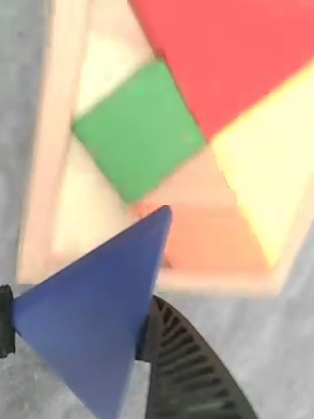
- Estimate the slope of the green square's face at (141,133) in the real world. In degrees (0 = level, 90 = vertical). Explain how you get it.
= Normal (right, down, forward): (0.36, 0.32, -0.87)
Up: (0.38, 0.37, -0.84)
Result: 3°.
